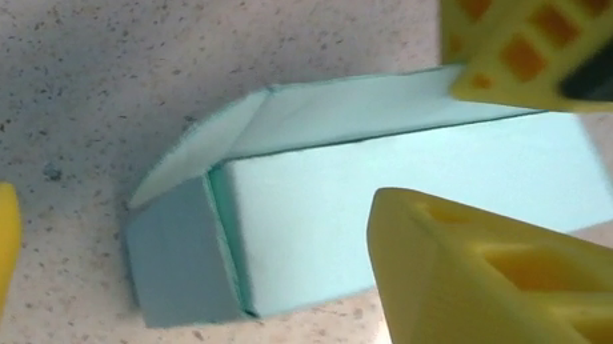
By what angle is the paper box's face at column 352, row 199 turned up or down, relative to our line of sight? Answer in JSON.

{"direction": "up", "degrees": 8}

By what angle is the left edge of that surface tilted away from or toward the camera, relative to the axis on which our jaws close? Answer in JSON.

{"direction": "toward", "degrees": 20}

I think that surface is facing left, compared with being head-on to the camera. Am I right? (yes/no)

No

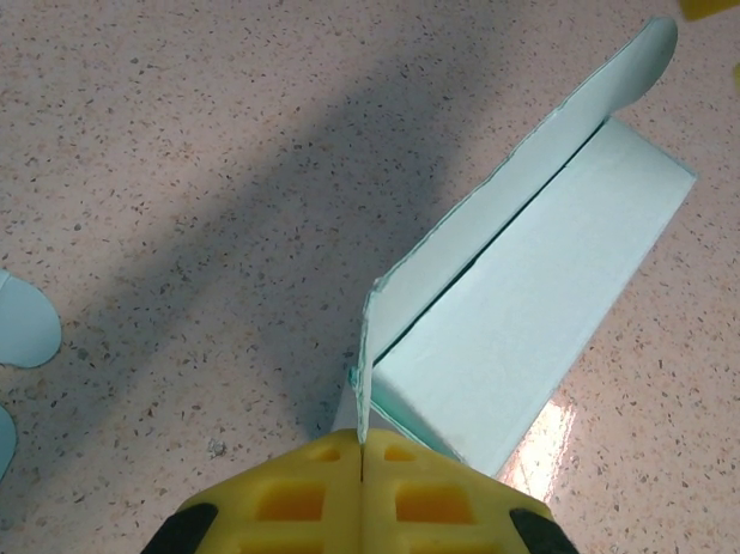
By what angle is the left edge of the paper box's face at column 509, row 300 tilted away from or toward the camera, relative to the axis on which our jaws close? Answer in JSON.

{"direction": "toward", "degrees": 13}

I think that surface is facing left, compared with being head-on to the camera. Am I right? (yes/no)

No

